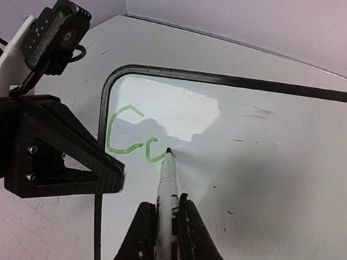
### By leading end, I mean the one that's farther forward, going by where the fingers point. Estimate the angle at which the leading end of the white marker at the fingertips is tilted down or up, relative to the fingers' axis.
down by 16 degrees

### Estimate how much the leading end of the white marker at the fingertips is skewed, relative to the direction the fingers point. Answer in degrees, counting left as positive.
-1

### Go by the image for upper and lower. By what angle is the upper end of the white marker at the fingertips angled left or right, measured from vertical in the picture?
right by 1 degree

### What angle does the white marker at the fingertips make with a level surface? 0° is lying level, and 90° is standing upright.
27 degrees

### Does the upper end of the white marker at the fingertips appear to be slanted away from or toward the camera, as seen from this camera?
away from the camera

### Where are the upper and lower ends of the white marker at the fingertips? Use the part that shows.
(168, 148) and (166, 259)

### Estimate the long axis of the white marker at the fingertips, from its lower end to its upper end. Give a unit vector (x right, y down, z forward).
[-0.02, -0.35, 0.94]

